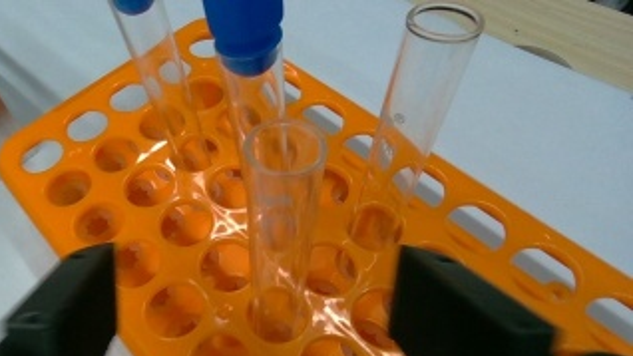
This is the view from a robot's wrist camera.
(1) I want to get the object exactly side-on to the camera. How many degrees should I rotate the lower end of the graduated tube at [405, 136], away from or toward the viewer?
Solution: Turn it 47° toward the viewer
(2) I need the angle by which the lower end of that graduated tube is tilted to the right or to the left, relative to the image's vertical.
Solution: 19° to the left
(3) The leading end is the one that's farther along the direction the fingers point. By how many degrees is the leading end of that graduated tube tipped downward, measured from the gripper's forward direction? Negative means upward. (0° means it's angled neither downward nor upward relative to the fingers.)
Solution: 50
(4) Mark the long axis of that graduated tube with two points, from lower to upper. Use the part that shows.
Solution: [366, 248] and [451, 3]
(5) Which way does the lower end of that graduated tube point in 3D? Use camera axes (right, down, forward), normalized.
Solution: [-0.07, 0.63, 0.77]
